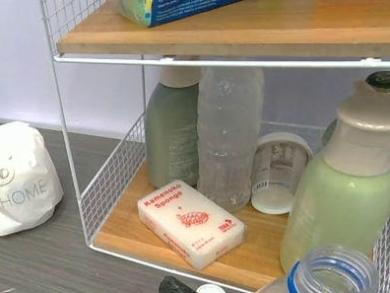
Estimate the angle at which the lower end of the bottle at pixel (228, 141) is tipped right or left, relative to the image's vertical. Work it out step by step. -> Ends: lower (223, 211); upper (232, 65)
Result: 3 deg left.
